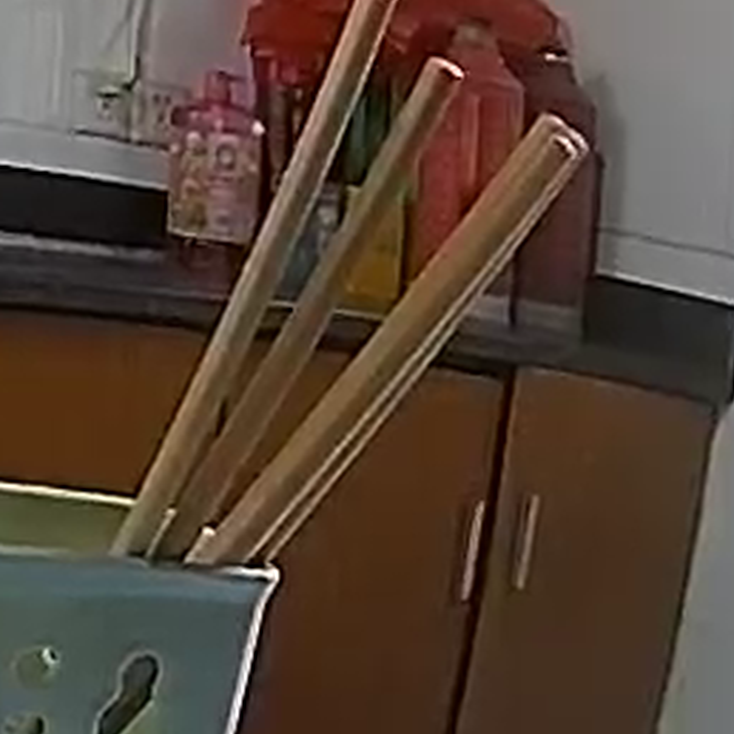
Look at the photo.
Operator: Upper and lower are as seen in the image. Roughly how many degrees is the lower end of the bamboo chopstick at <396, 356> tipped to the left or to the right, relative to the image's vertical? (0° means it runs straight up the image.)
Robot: Left by 38°
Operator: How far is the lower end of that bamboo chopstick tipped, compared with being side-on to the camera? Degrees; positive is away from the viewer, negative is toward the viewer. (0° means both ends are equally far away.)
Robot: 7
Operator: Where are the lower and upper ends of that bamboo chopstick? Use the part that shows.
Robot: <217, 580> and <565, 129>
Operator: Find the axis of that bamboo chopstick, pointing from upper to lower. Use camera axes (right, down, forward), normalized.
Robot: (-0.64, 0.76, 0.13)
